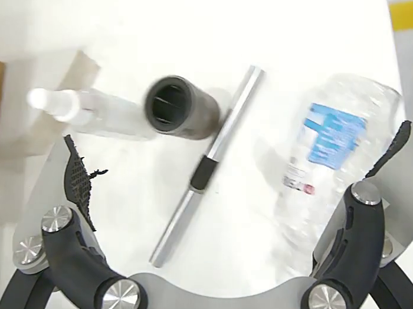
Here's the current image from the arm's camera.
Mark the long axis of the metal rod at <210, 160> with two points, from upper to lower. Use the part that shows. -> <258, 67> and <154, 266>
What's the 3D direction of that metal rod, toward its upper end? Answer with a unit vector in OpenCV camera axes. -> x=0.45, y=-0.88, z=-0.15
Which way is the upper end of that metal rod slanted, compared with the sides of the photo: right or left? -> Right.
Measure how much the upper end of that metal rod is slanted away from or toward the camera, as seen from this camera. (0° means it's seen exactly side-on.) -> Toward the camera by 11 deg.
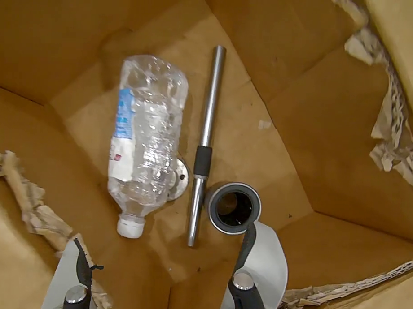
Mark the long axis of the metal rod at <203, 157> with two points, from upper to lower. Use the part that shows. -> <219, 45> and <189, 246>
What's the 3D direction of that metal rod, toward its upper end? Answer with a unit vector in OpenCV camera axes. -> x=0.15, y=-0.99, z=0.08
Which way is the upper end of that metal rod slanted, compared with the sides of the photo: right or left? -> Right.
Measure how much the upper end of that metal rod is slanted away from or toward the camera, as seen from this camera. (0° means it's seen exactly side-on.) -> Away from the camera by 4 deg.
